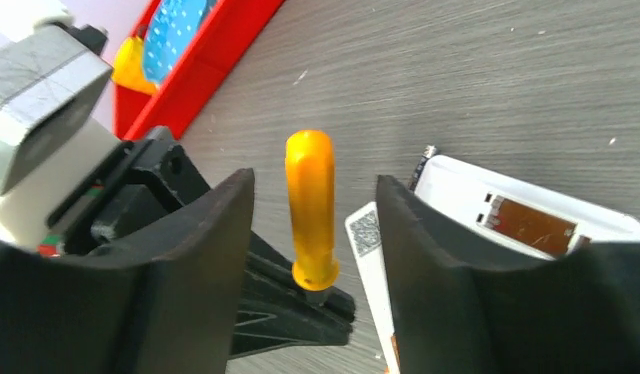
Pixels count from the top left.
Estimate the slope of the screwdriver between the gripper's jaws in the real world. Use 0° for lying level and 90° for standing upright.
40 degrees.
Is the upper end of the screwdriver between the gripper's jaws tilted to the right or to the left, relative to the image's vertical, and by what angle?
4 degrees left.
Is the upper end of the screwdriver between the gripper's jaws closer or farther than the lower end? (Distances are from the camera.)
Closer.
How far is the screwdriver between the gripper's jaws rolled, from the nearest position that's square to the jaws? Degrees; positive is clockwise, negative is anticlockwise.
-2
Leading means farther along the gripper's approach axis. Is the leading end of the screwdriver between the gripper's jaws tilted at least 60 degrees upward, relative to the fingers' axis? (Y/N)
Y
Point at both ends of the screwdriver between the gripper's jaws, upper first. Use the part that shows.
(307, 130) and (318, 304)
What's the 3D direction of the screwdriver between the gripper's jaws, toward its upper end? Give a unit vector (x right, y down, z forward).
[-0.03, -0.73, -0.68]
